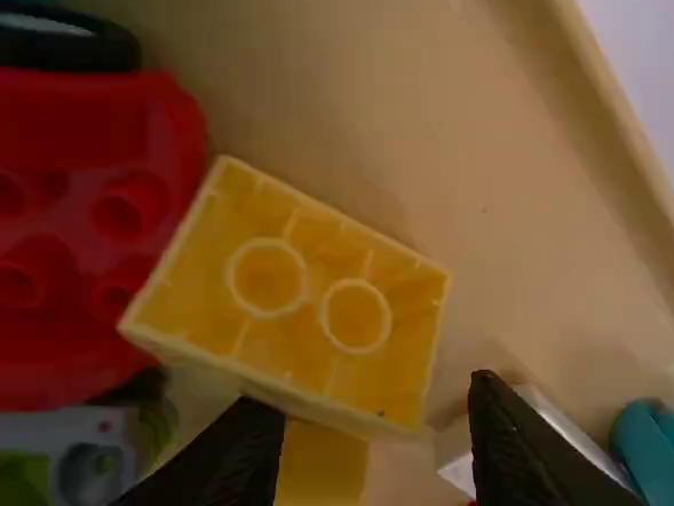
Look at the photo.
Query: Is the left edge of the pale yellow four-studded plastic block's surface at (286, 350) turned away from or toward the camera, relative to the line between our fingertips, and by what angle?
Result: 25° toward.
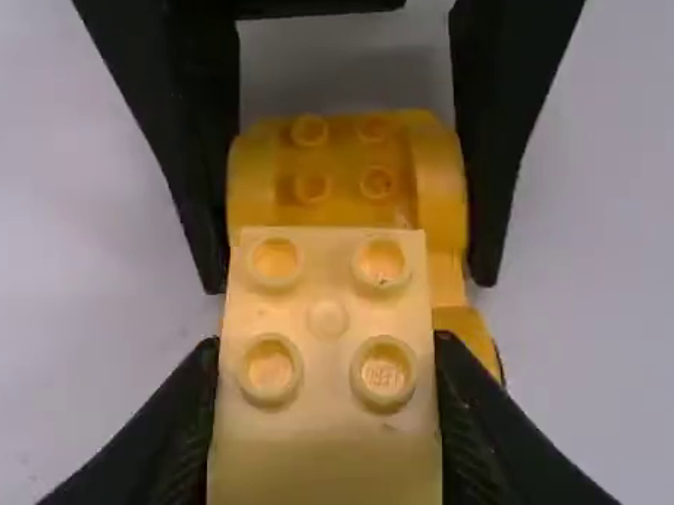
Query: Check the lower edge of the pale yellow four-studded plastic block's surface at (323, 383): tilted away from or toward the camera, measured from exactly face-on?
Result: Toward.
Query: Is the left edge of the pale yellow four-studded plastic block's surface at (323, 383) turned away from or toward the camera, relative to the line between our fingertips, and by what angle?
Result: 2° away.
